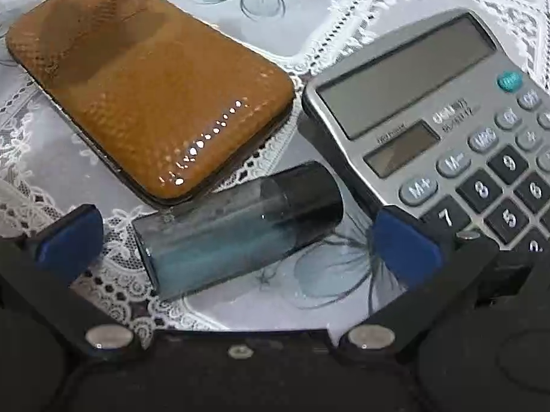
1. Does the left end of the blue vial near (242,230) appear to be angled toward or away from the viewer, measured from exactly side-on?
toward
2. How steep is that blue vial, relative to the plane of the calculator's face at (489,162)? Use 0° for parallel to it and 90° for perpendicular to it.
5°
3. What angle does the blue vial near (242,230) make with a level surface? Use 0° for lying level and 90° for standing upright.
7°
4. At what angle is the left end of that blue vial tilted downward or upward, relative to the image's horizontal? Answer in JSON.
{"direction": "down", "degrees": 23}
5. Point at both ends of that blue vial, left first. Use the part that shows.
(144,268) and (339,187)
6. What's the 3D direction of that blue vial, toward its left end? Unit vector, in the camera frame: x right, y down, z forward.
[-0.87, 0.37, -0.32]
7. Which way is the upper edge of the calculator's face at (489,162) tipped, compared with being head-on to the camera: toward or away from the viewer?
away
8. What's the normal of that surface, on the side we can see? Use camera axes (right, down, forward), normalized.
[0.03, -0.44, -0.90]
